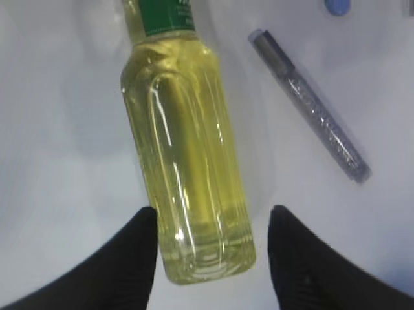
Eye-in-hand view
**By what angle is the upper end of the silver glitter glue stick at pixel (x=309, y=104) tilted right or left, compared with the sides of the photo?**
36° left

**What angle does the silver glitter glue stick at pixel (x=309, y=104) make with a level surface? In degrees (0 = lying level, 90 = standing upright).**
0°

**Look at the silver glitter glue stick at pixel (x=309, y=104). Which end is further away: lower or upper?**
lower

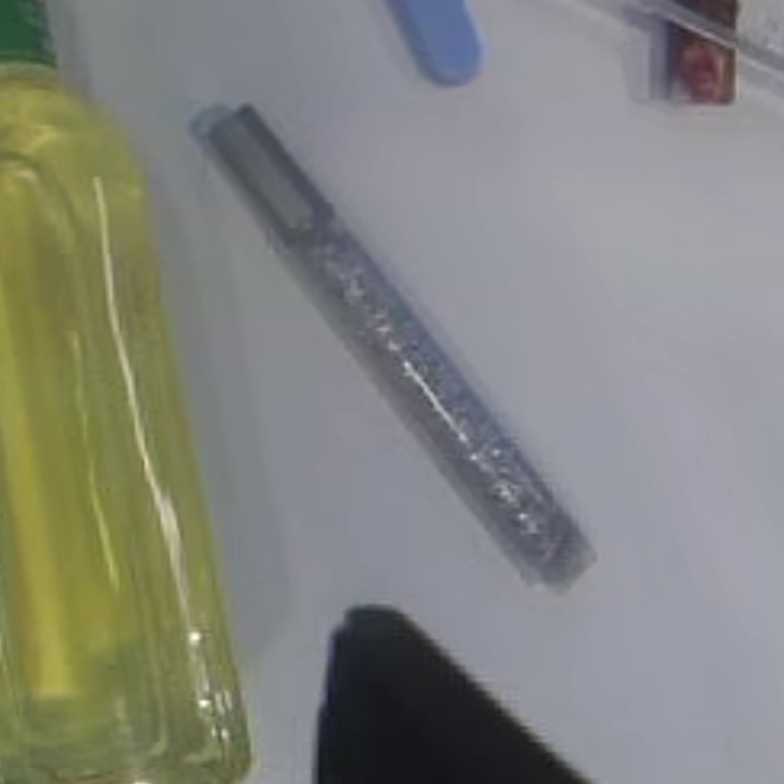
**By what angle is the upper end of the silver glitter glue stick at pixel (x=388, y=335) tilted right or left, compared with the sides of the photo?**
37° left

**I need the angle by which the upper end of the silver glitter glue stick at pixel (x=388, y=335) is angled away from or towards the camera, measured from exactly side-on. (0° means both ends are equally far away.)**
5° towards

